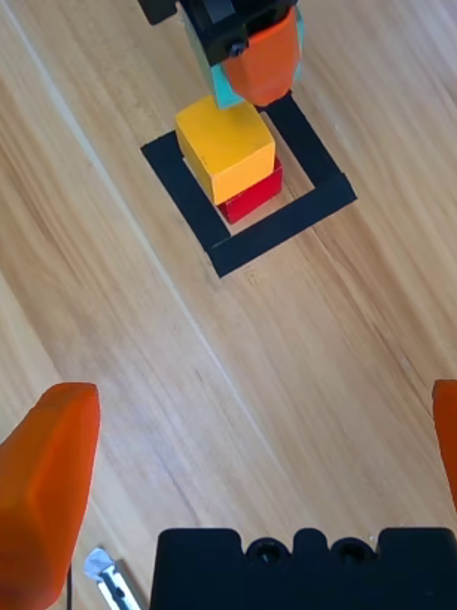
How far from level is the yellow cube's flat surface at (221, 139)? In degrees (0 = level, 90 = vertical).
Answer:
1 deg
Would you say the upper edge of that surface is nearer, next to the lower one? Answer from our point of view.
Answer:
no
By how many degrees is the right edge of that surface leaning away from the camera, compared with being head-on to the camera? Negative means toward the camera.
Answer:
-5
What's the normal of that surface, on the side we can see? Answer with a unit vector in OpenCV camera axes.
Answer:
[-0.06, -0.17, -0.98]
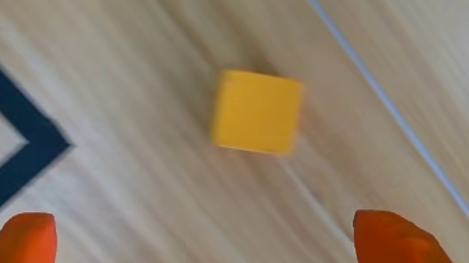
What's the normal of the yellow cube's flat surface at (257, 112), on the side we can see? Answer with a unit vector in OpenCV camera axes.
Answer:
[0.14, 0.08, -0.99]
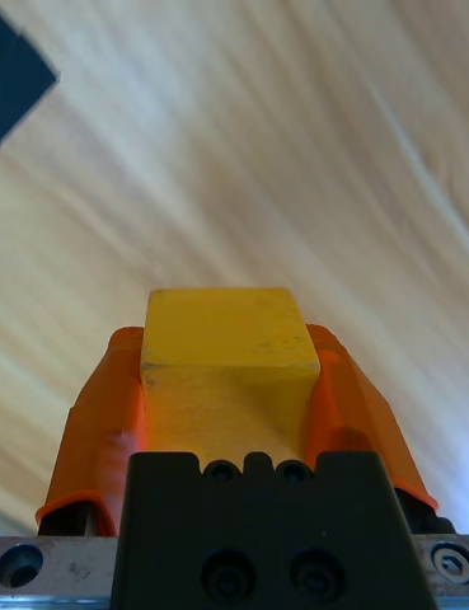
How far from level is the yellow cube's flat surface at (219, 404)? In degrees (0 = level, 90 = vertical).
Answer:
4 deg
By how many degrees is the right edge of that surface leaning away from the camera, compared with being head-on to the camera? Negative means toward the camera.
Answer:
3
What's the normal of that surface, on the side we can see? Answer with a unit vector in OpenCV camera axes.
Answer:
[0.06, 0.49, -0.87]
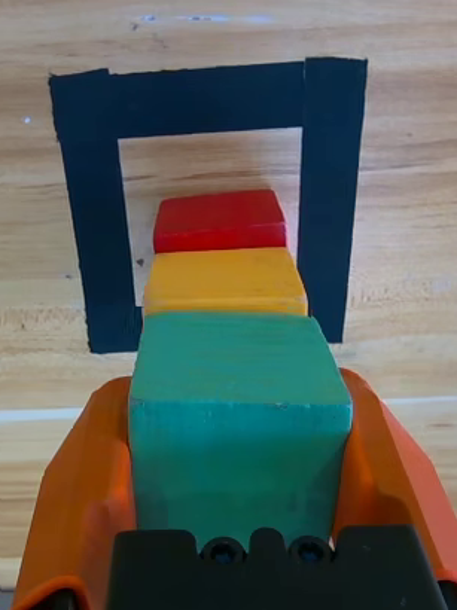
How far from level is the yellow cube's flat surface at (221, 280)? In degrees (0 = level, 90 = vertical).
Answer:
88 deg
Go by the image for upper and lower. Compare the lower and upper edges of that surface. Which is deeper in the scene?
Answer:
upper
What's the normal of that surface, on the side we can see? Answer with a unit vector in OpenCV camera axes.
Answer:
[0.00, -0.90, -0.45]
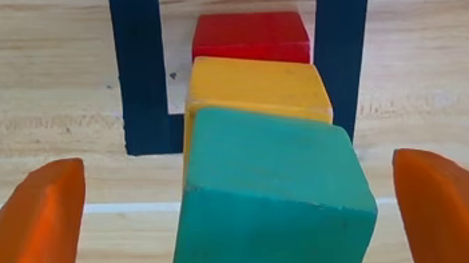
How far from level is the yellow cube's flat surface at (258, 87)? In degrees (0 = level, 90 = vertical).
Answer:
89 deg
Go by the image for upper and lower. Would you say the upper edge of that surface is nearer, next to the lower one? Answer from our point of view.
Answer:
no
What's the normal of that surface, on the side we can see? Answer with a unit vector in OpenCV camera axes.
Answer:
[0.12, -0.89, -0.43]
